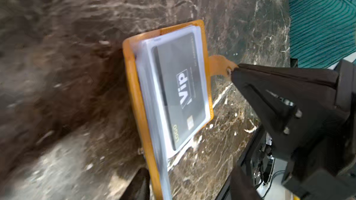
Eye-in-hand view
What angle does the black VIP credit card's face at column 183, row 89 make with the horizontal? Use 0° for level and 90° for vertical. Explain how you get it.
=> Normal (right, down, forward): [0.76, 0.15, -0.64]
Up: [0.75, 0.16, -0.64]
Result: 1°
